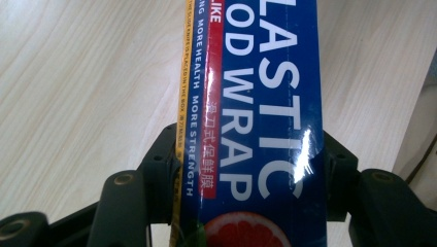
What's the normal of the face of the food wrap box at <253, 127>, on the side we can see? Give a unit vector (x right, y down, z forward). x=0.07, y=-0.23, z=-0.97
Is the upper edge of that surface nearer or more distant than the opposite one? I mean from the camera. more distant
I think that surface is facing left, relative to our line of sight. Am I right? no
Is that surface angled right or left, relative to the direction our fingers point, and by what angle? 5° right
